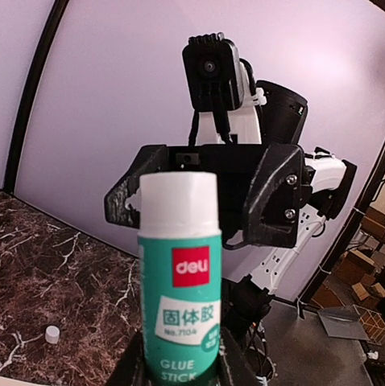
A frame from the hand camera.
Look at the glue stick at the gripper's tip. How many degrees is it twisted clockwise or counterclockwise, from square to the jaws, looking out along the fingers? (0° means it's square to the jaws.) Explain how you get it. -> Ends: upper (179, 172); lower (179, 385)
Axis, lower to upper (right, down, forward): [0.00, -1.00, 0.00]
Fingers: [-0.05, -0.40, 0.91]
Result: 1° clockwise.
